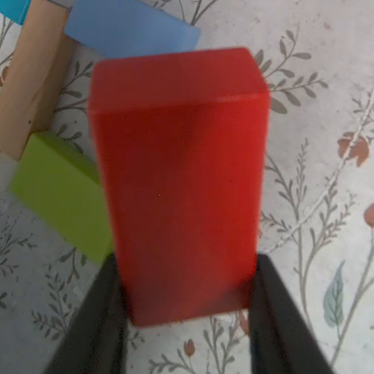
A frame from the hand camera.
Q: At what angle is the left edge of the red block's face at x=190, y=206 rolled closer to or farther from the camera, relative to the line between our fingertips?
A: Closer by 4°
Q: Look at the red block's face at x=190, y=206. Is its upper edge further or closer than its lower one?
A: Closer
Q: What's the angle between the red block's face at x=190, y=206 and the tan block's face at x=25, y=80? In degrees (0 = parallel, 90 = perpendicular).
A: 37°
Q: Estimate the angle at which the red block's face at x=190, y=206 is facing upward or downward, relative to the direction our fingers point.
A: Up by 2°
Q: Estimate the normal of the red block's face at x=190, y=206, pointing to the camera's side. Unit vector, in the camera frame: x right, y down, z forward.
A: [0.07, 0.68, -0.73]
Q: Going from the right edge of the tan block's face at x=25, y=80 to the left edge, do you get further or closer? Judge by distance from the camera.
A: Further
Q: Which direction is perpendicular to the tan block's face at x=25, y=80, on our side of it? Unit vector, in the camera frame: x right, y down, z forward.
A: [-0.30, 0.22, -0.93]
